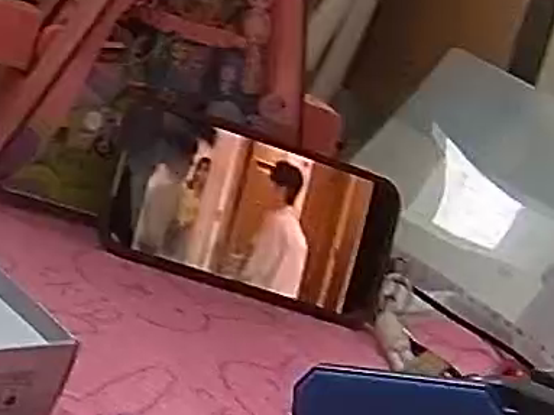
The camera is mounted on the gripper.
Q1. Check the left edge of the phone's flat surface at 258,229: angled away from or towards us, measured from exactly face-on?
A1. towards

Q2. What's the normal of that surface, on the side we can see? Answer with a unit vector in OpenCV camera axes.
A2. (0.36, 0.01, -0.93)

